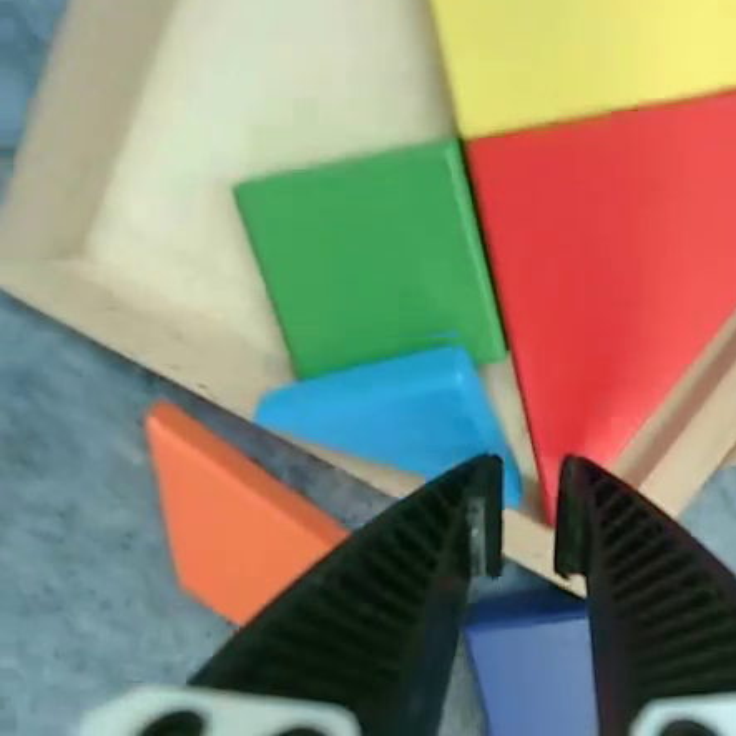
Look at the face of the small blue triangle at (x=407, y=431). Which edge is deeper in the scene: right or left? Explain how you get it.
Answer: Normal (right, down, forward): (-0.18, 0.70, -0.69)
Result: left
